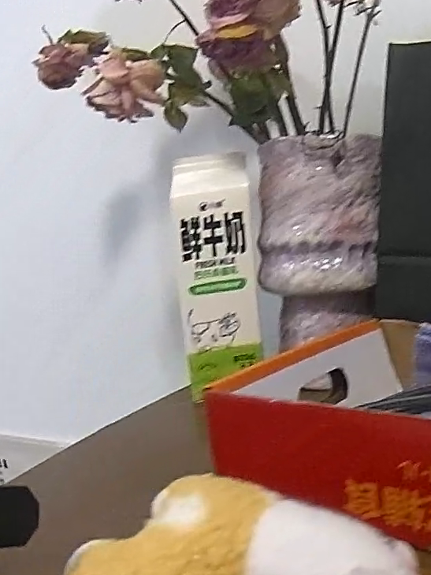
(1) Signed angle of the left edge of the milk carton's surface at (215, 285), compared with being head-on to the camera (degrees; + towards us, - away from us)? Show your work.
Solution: Normal (right, down, forward): (-0.03, 0.08, -1.00)
Result: -2
